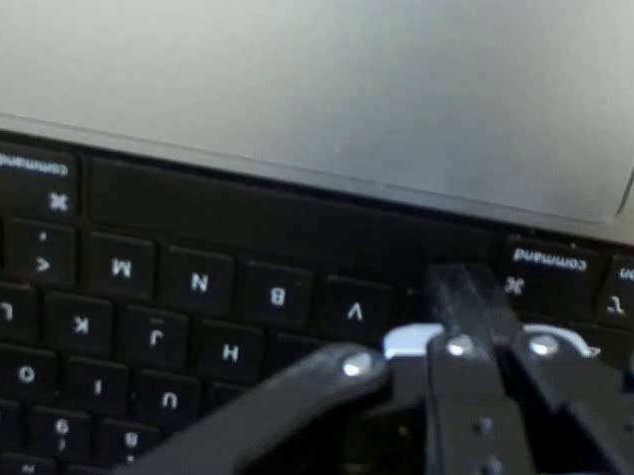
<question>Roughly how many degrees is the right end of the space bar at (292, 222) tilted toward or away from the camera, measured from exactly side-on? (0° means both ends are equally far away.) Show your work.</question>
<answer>Ends: right (490, 256); left (89, 187)
Axis, left to right (right, down, forward): [0.99, 0.17, -0.02]
Result: toward the camera by 4°</answer>
